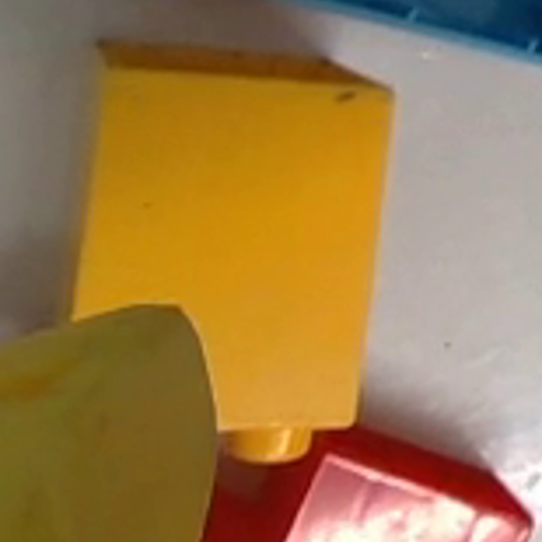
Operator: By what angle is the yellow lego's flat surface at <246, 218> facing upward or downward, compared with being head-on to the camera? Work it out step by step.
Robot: Normal (right, down, forward): (0.16, 0.25, -0.95)
Result: 13 degrees down
